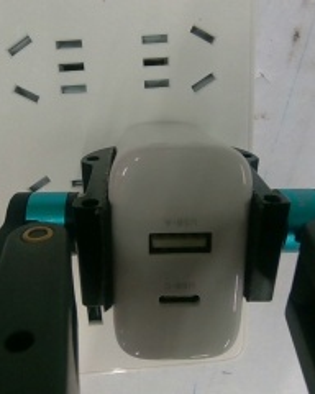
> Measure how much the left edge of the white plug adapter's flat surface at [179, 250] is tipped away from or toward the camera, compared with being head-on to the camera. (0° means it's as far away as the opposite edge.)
7° toward
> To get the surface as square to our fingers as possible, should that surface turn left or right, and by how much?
0°
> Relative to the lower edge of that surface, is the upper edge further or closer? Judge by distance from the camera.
closer
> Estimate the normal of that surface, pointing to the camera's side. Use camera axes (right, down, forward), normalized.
(0.06, 0.26, -0.96)
